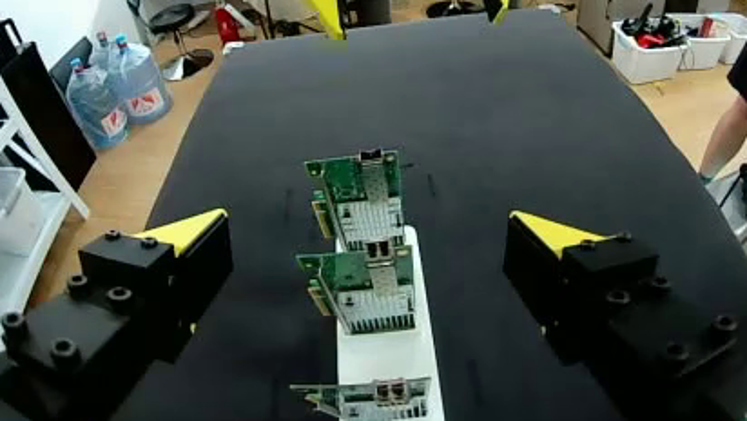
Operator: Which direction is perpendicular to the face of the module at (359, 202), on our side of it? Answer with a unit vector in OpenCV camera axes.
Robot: (0.04, 0.77, -0.64)
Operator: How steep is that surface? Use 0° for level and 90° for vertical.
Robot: 87°.
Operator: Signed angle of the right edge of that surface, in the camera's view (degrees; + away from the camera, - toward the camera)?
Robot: 1
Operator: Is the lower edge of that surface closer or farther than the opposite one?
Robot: Farther.
